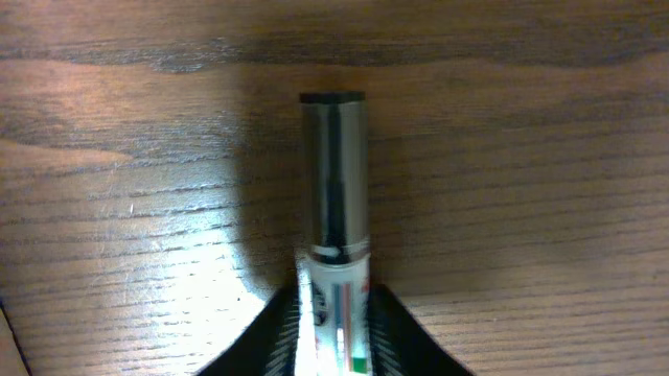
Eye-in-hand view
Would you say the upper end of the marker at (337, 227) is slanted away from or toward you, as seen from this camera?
Toward
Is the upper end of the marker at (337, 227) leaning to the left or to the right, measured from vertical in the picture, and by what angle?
2° left
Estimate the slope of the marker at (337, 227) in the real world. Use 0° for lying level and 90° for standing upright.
5°
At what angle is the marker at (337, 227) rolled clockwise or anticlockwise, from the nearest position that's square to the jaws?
3° anticlockwise
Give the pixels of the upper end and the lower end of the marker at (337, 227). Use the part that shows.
(332, 92) and (342, 375)
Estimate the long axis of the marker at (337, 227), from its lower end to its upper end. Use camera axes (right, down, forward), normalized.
x=-0.04, y=-0.98, z=-0.20
